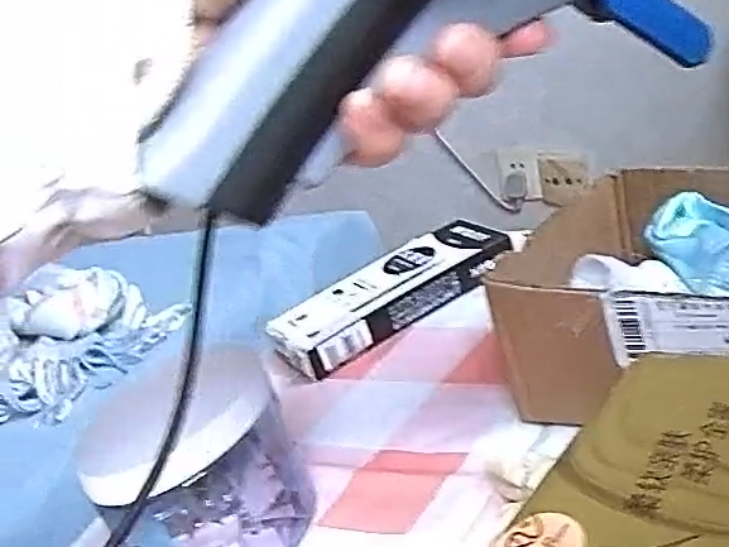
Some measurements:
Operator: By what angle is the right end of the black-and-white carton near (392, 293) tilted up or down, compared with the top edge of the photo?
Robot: 30 degrees up.
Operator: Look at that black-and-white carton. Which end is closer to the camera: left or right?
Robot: The left end.
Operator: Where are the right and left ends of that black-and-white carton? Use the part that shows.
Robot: (509, 229) and (279, 363)
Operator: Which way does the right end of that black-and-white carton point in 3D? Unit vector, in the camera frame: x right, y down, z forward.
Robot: (0.84, -0.42, 0.35)
